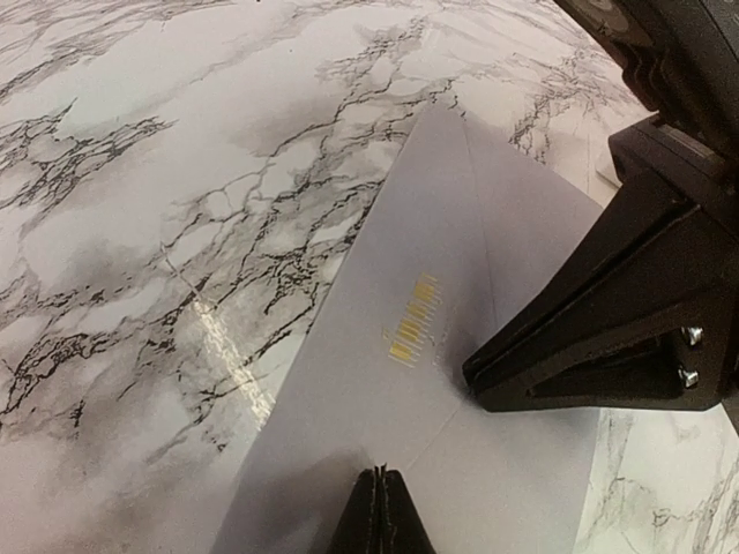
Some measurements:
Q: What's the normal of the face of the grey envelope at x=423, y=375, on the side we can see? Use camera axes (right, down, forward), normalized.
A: x=0.24, y=-0.45, z=-0.86
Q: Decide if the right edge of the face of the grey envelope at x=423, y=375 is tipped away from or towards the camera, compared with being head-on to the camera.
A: Away
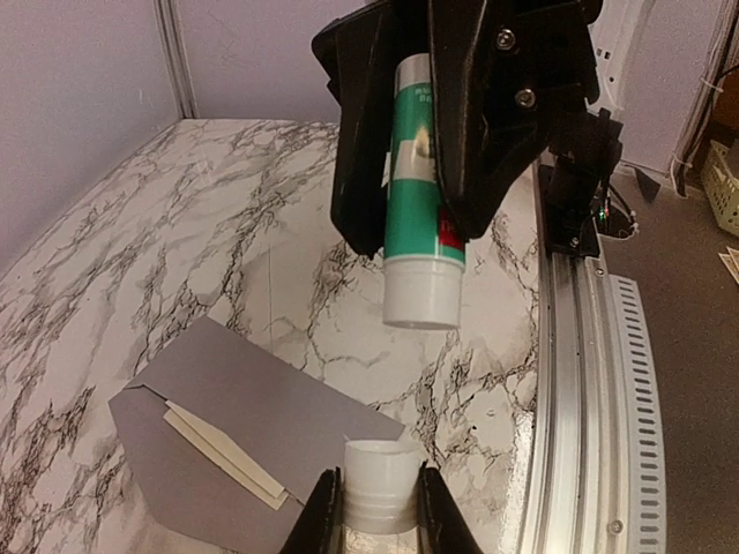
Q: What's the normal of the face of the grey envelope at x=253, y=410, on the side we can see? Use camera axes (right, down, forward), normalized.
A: x=-0.01, y=-0.69, z=-0.73
